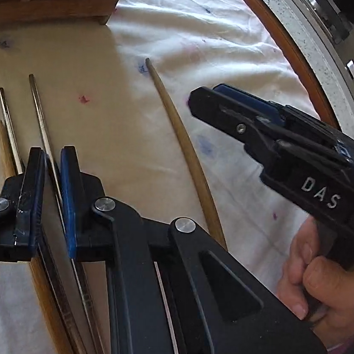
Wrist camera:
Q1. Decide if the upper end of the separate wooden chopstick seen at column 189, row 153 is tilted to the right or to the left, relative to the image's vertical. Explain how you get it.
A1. Ends: upper column 145, row 58; lower column 221, row 251
Result: Left.

